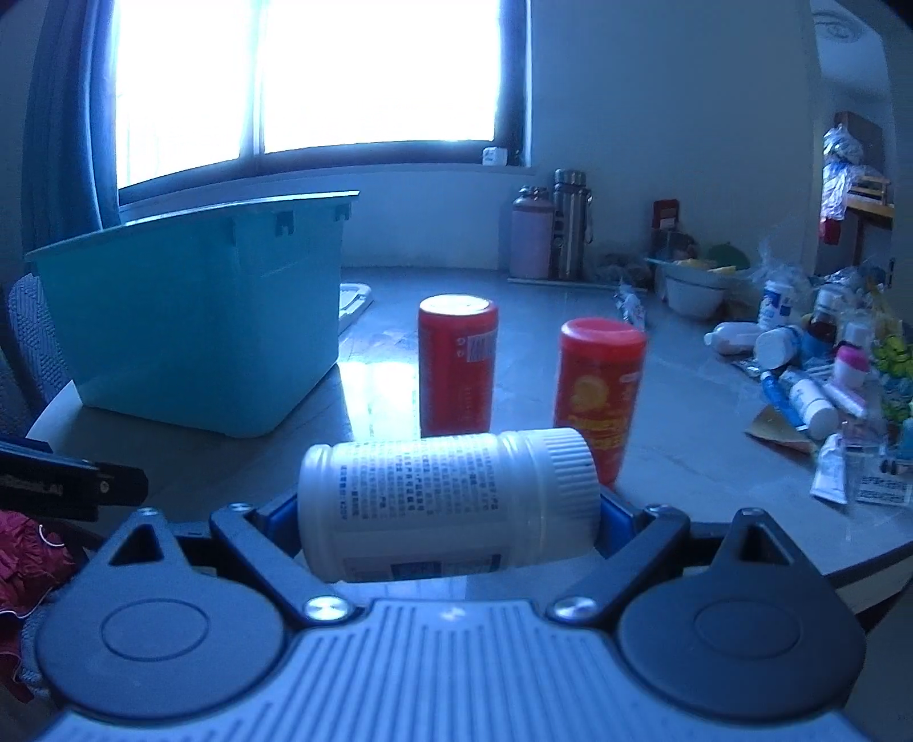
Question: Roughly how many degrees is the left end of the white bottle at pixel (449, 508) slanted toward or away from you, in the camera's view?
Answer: Toward by 6°

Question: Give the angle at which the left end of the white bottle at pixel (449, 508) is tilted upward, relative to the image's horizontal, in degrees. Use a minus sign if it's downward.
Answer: -7

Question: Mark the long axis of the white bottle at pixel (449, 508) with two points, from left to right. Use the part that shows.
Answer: (299, 520) and (599, 485)

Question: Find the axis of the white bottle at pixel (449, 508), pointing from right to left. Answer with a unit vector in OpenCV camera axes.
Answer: [-0.99, 0.08, -0.14]

